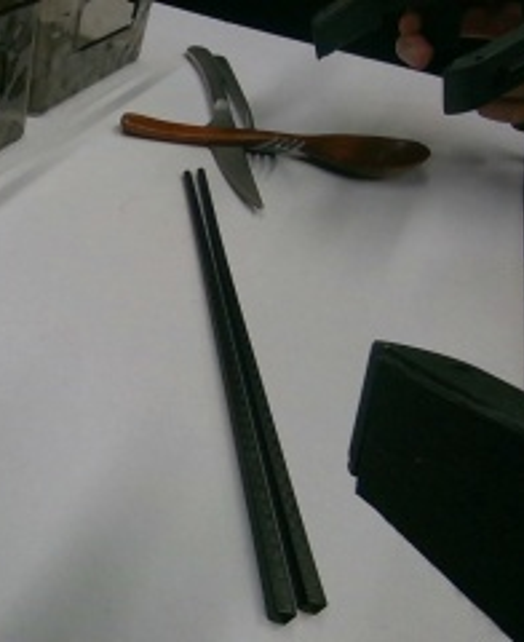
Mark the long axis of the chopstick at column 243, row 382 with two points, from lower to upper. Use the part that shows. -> column 297, row 621 and column 193, row 170
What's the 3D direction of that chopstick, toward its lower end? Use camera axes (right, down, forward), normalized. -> x=0.19, y=0.69, z=-0.70
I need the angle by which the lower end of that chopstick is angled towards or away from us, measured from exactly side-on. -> Towards us by 46 degrees
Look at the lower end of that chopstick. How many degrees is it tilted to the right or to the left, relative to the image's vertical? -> To the right by 13 degrees
